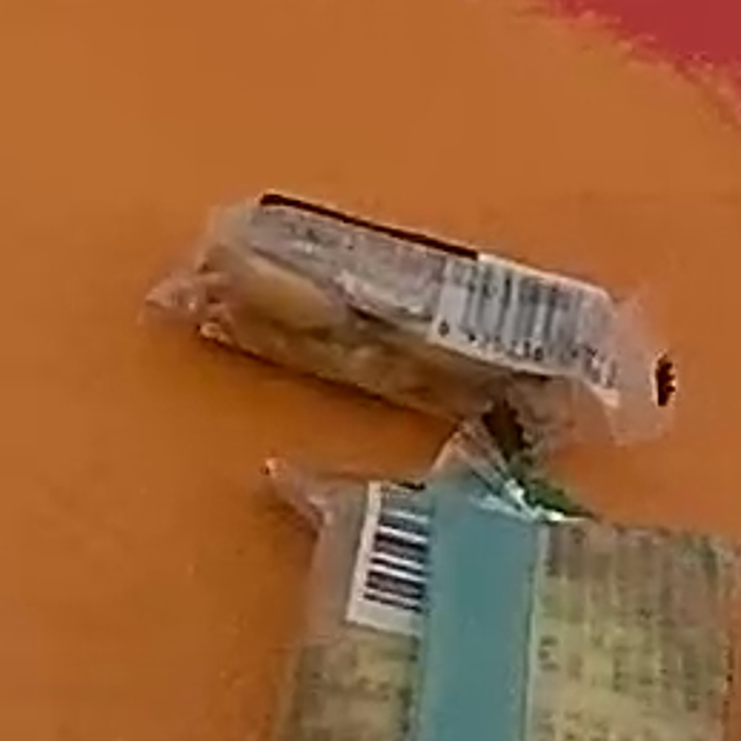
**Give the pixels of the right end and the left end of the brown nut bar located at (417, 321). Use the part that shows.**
(669, 387) and (165, 252)

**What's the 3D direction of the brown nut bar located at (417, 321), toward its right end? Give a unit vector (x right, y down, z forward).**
[0.96, 0.26, 0.00]

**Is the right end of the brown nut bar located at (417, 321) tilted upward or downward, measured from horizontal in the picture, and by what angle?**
down by 15 deg

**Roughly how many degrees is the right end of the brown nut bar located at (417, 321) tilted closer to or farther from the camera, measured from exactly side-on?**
farther by 1 deg

